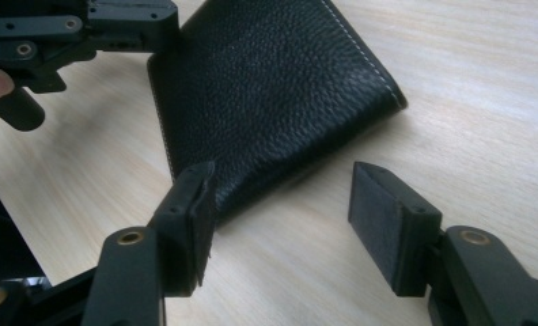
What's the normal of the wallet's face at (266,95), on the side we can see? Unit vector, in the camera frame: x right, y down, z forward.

x=-0.50, y=-0.18, z=-0.85

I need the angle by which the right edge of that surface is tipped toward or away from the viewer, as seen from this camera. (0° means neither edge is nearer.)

toward the viewer by 33 degrees

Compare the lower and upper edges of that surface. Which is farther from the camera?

the upper edge

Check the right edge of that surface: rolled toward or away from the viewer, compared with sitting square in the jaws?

toward the viewer

